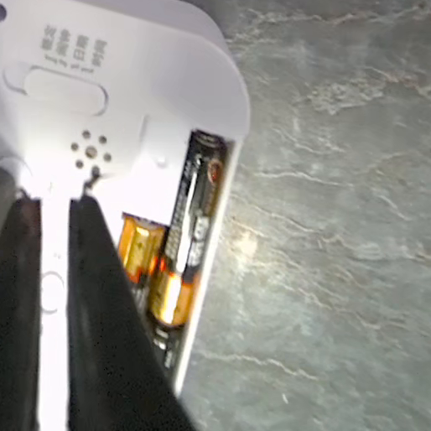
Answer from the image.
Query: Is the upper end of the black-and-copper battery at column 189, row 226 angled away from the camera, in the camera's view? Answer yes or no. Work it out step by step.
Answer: Ends: upper column 213, row 135; lower column 161, row 327
Axis, lower to upper (right, down, forward): [0.32, -0.87, -0.38]
Result: No
